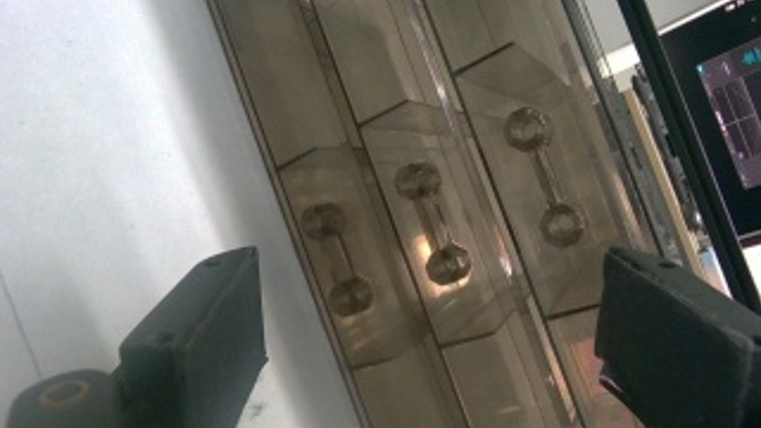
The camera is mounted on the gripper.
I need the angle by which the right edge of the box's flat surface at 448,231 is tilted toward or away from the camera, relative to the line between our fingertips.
25 degrees toward the camera

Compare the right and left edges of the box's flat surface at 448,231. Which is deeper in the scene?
The left edge

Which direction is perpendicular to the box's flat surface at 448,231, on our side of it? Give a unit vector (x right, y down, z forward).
[-0.43, 0.10, -0.90]

